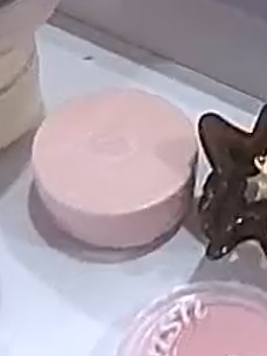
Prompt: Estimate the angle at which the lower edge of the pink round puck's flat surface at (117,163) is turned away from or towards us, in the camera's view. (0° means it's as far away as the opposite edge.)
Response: towards us by 38°

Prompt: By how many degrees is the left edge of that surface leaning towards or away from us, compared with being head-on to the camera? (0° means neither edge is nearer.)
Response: away from us by 6°

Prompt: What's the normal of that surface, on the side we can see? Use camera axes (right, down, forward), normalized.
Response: [-0.07, -0.60, -0.80]

